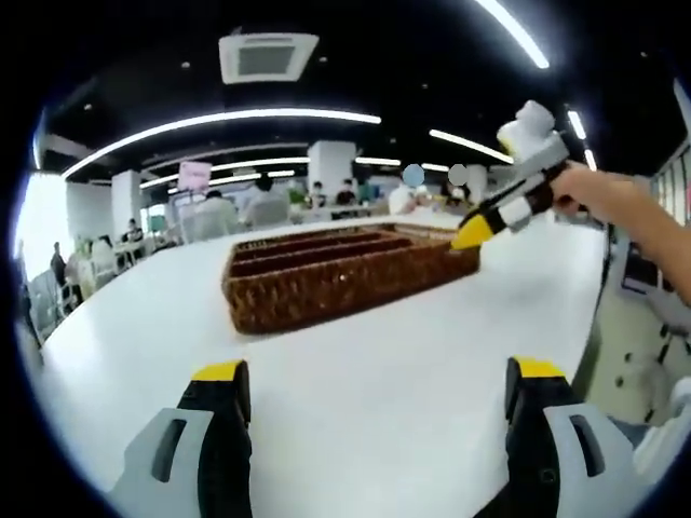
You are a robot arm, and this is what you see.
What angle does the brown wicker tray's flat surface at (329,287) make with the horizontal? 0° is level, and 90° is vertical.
88 degrees

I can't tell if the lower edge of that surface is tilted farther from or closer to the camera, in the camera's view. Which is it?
Farther

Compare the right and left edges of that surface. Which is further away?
Right

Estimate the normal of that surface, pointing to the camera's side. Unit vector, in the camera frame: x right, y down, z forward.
(0.41, 0.17, -0.89)

